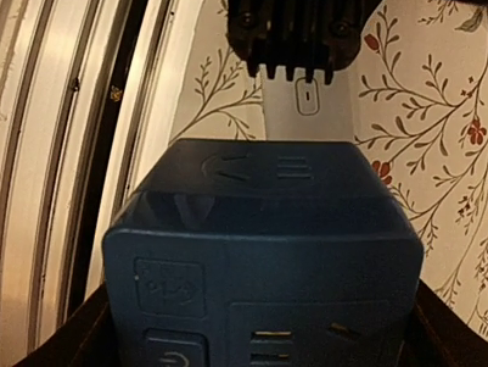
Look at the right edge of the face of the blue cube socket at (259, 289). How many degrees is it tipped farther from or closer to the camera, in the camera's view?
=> 0 deg
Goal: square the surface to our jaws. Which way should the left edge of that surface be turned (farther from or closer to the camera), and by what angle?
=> turn it 1 deg closer to the camera
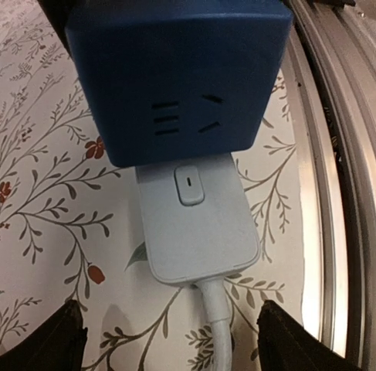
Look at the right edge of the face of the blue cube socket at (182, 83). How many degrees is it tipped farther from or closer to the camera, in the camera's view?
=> 12 deg farther
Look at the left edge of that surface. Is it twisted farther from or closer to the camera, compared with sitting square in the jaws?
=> closer
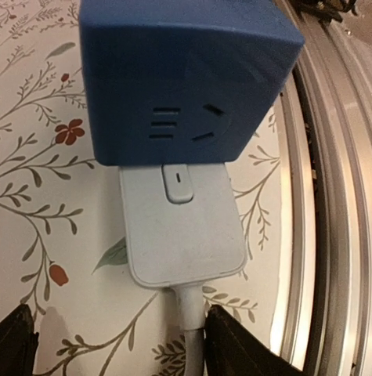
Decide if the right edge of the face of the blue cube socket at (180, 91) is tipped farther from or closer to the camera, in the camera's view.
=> farther
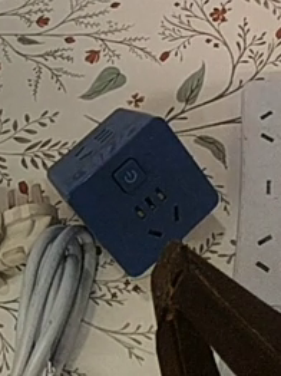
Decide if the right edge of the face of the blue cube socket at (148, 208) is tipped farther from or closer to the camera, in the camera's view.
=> farther
